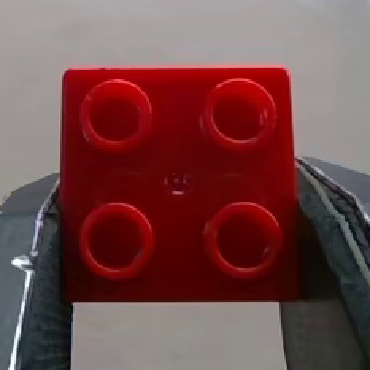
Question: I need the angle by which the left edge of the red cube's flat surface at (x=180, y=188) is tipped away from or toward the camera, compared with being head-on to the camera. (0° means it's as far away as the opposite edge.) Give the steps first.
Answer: Normal (right, down, forward): x=0.06, y=-0.01, z=-1.00
Result: 3° toward the camera

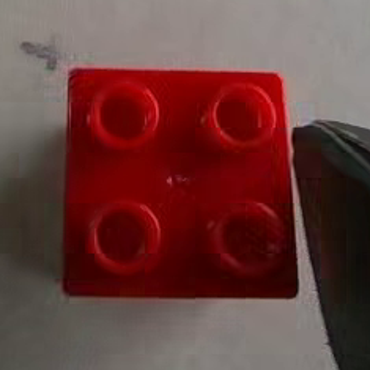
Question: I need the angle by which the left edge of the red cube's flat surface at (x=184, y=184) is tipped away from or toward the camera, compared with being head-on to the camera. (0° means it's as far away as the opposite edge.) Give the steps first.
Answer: Normal (right, down, forward): x=0.16, y=-0.14, z=-0.98
Result: 9° toward the camera

